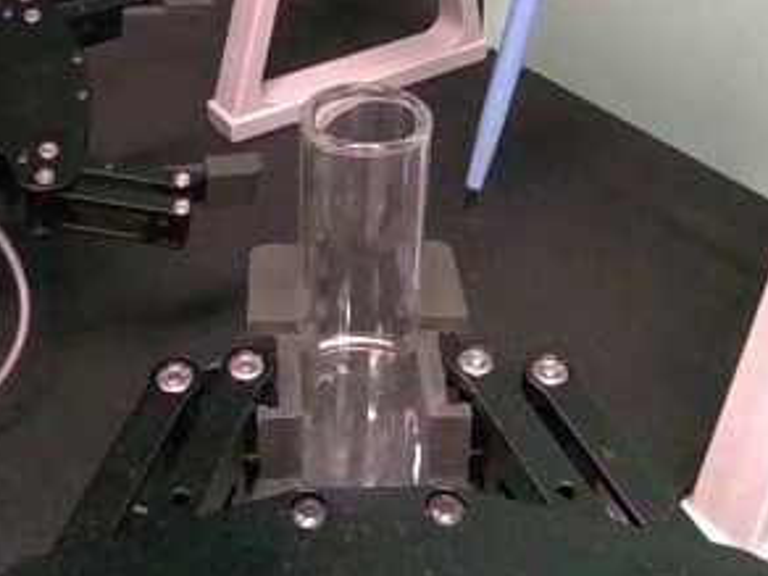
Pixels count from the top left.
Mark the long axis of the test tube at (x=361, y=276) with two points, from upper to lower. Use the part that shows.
(x=366, y=85) and (x=355, y=488)
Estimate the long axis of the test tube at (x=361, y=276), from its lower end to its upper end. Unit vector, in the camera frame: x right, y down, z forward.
(0.04, -0.90, -0.44)
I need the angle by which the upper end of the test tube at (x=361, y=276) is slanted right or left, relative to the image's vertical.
Right by 2°
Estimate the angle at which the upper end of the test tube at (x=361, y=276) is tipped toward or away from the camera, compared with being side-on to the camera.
Toward by 26°
